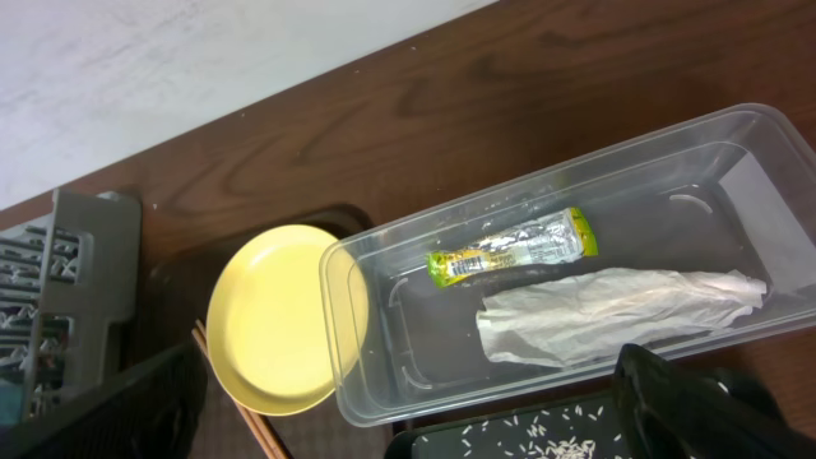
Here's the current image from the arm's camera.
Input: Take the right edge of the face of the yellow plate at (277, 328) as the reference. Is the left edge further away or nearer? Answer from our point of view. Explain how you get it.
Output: Normal (right, down, forward): [-0.31, -0.27, -0.91]
Result: Further away.
